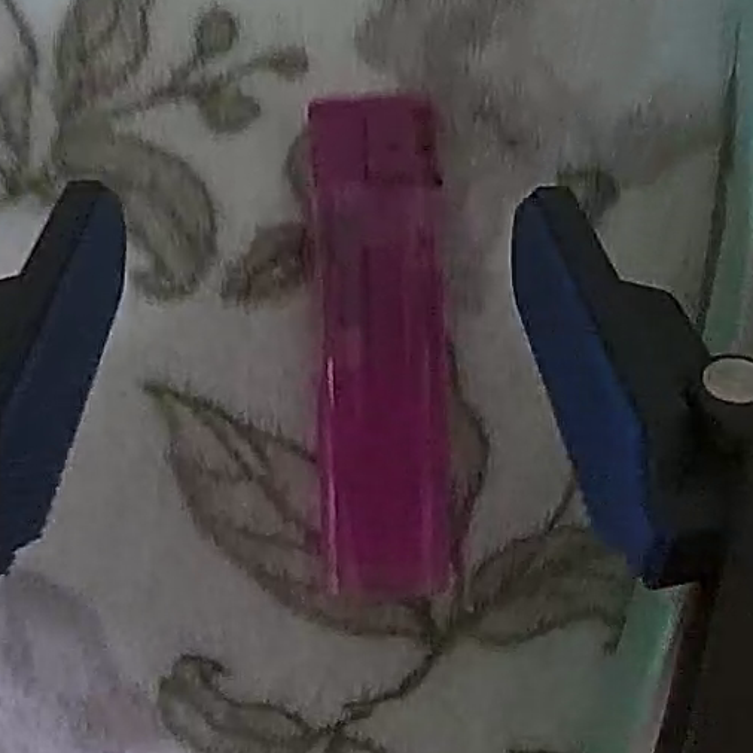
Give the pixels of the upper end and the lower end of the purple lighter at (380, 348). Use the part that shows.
(368, 96) and (388, 597)

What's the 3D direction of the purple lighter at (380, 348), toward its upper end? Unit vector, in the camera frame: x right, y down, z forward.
(-0.04, -1.00, -0.07)

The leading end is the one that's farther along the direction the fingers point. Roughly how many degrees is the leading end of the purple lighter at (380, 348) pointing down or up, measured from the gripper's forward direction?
53° up

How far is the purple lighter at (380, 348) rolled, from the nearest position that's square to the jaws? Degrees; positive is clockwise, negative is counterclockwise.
-2

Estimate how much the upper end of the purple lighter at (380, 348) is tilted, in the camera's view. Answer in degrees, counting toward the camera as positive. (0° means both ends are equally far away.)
2

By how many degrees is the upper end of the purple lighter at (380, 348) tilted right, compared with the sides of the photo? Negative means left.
-2

